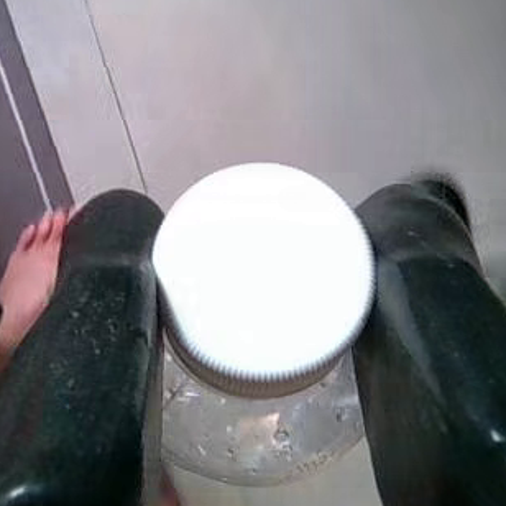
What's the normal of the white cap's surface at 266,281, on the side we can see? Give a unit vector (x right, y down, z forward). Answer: [0.05, -0.32, -0.95]
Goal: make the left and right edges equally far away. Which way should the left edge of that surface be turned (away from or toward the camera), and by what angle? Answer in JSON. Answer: {"turn": "away", "degrees": 4}
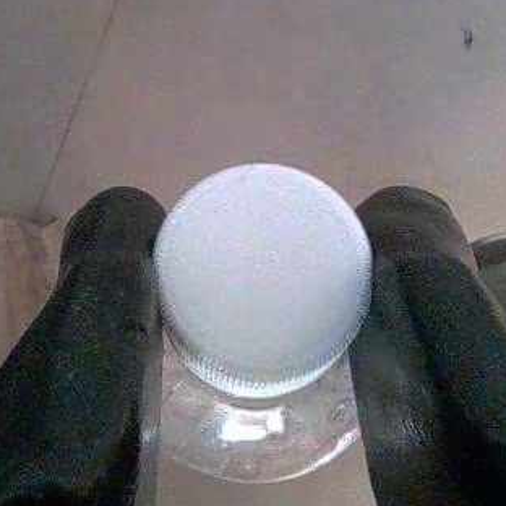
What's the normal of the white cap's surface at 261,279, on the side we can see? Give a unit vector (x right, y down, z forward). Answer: [0.02, -0.08, -1.00]
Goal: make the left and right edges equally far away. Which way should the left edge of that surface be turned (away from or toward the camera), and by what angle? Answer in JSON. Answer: {"turn": "away", "degrees": 2}
